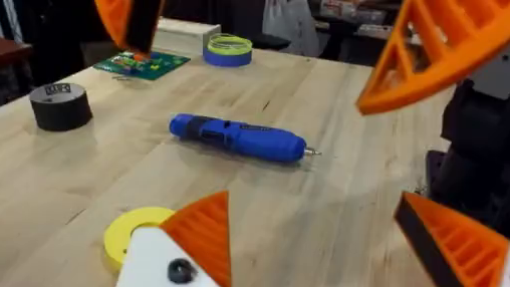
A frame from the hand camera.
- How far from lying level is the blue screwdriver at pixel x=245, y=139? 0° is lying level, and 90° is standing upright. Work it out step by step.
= Ends: left x=170, y=122; right x=320, y=155
Axis, right to left (right, down, forward): x=-0.94, y=-0.21, z=0.27
Up: x=0.07, y=-0.87, z=-0.49
Result: 1°
